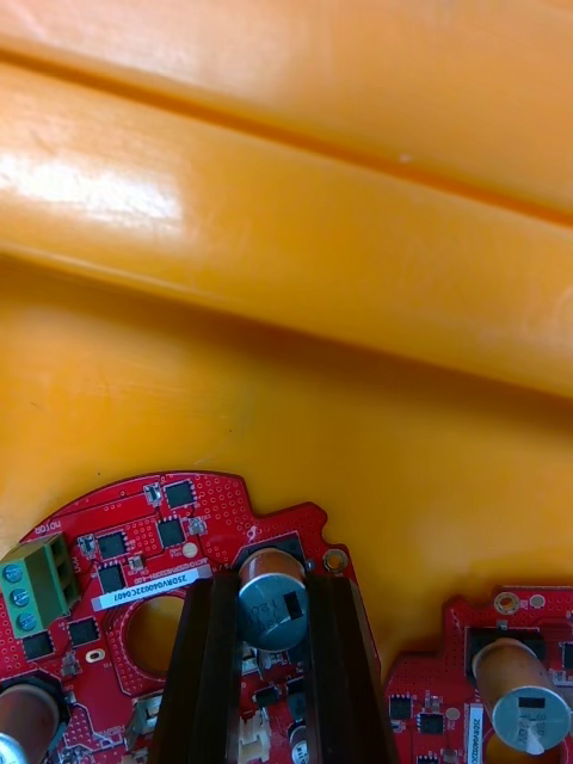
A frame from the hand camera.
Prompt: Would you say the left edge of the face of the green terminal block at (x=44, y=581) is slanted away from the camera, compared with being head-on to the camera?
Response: no

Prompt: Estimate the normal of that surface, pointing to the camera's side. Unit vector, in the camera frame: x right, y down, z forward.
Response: [0.94, -0.19, -0.29]

